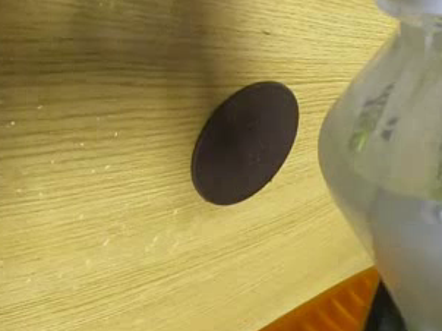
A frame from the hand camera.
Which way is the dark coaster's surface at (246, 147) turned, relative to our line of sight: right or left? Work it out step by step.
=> Normal (right, down, forward): x=0.64, y=0.46, z=-0.61
Result: right
